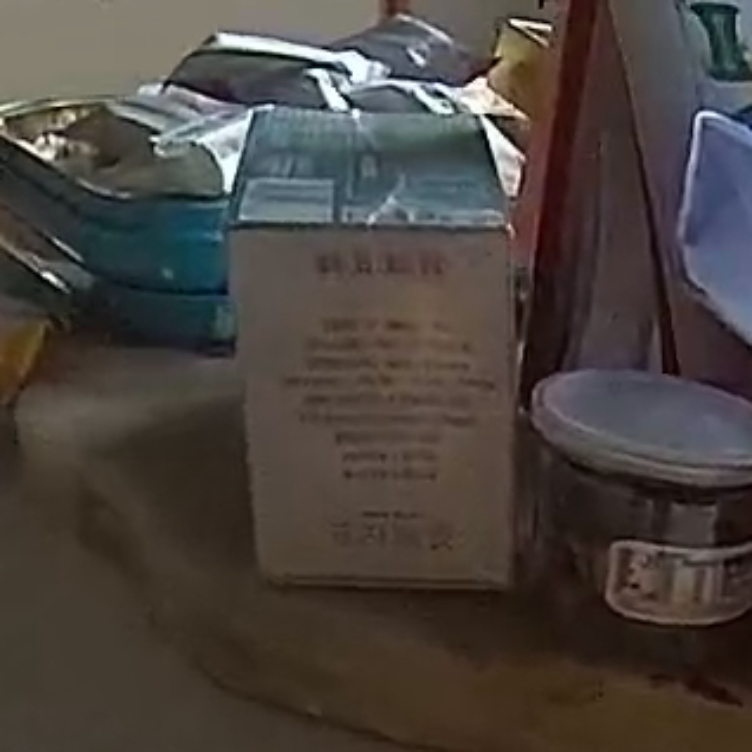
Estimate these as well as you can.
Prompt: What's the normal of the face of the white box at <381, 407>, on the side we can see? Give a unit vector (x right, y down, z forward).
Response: [-0.01, 0.35, -0.94]

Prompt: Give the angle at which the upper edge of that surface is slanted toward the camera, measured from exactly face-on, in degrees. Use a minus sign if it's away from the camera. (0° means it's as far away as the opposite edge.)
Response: 21

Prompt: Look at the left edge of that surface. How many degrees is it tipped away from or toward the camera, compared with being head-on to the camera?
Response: 0 degrees.

